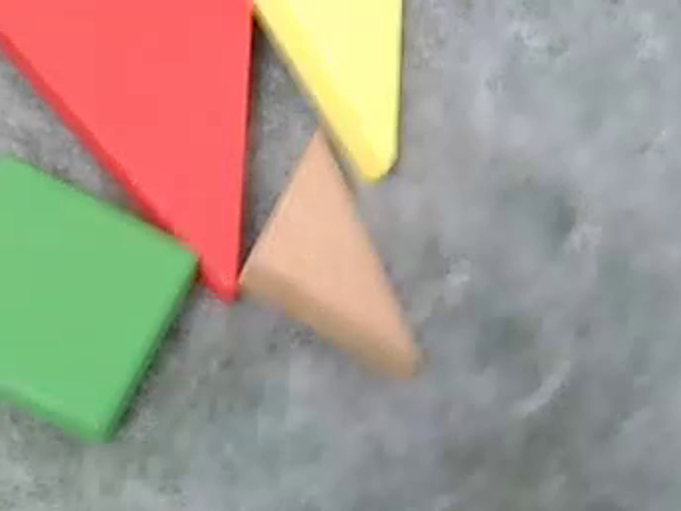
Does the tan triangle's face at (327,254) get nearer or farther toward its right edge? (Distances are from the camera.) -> farther
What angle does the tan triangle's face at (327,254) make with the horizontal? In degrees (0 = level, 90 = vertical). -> 13 degrees
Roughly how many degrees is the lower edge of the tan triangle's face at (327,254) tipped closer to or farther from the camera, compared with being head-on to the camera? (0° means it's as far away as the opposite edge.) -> 33 degrees closer to the camera
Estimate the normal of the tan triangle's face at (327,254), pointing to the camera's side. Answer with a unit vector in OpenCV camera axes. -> x=0.39, y=-0.50, z=-0.77
